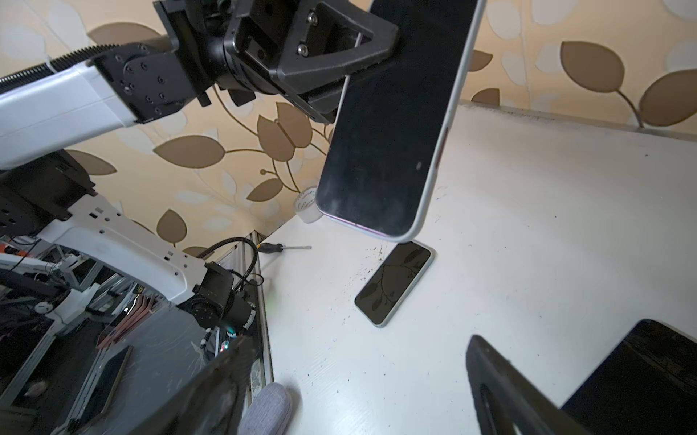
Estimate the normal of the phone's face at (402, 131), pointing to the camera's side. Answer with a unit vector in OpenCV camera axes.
x=-0.52, y=-0.12, z=-0.85
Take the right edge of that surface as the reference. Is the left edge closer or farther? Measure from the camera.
farther
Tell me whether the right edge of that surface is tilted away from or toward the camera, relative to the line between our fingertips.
toward
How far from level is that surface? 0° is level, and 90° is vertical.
34°
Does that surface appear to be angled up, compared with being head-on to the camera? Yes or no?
yes
